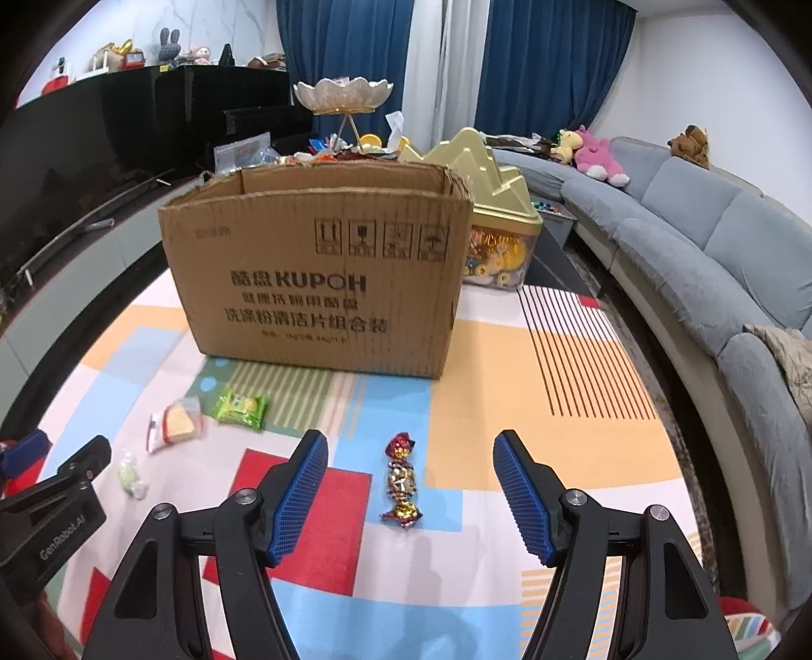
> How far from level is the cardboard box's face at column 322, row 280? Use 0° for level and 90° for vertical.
90°
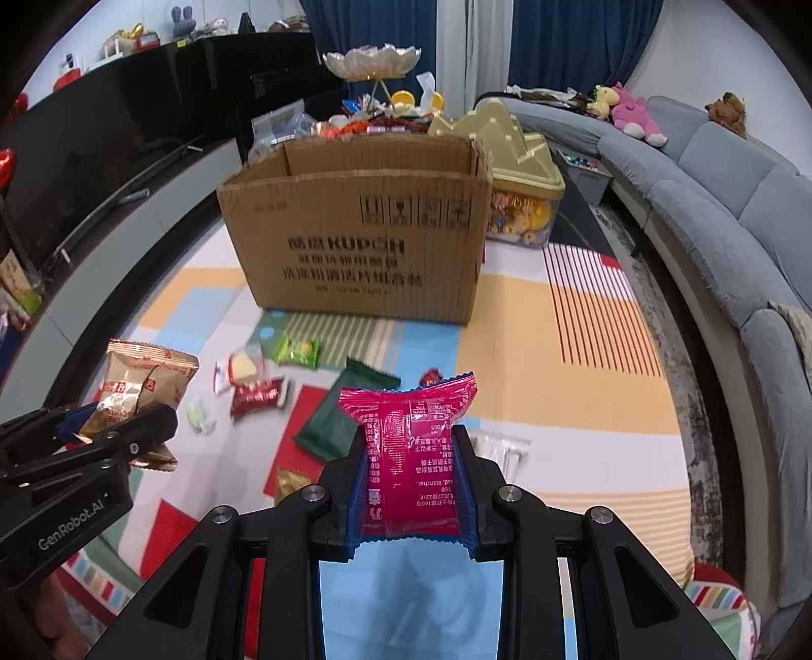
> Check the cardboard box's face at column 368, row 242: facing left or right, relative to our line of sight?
left
